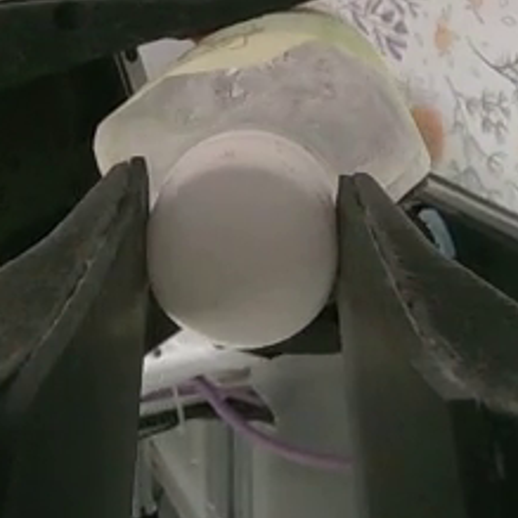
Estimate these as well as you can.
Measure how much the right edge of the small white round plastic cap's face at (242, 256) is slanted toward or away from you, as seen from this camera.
toward by 1°
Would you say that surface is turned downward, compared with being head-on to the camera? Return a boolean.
true
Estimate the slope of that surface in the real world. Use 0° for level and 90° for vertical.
65°
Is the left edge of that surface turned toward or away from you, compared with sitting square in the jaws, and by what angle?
0°
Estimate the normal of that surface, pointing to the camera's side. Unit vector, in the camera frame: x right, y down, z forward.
[0.00, 0.37, -0.93]
